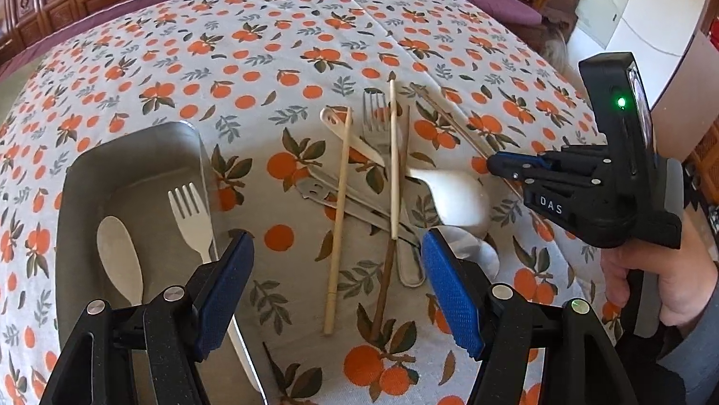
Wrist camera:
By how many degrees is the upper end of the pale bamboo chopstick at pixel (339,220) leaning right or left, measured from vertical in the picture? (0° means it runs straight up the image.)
Right by 5°

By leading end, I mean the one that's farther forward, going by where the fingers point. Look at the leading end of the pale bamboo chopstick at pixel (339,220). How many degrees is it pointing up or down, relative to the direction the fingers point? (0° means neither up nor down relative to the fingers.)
Up by 37°

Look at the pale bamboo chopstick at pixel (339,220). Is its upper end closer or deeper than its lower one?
Deeper

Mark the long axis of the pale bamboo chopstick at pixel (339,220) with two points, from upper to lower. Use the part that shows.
(349,106) and (328,334)

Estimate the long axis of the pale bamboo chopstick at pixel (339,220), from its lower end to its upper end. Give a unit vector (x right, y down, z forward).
[0.05, -0.87, 0.49]

